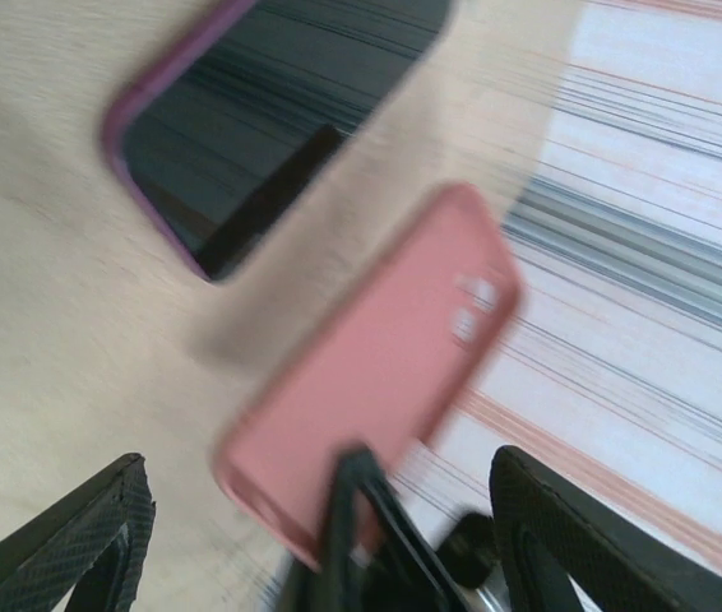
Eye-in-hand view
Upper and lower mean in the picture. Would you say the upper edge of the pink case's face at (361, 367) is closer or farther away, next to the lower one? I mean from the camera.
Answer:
closer
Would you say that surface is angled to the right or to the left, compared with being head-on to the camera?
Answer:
right
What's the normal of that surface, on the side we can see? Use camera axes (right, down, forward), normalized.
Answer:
[0.62, 0.13, -0.77]
